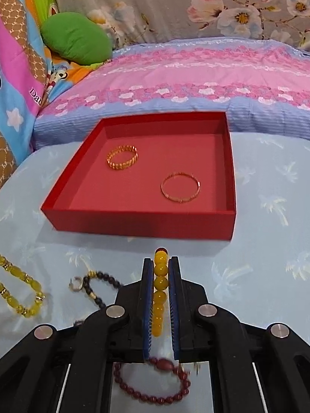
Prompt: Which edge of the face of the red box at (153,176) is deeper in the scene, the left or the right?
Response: left

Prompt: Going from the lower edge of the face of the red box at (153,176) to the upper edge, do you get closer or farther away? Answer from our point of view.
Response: farther away

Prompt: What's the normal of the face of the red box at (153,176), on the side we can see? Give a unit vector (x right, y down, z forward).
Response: x=-0.17, y=-0.66, z=-0.73

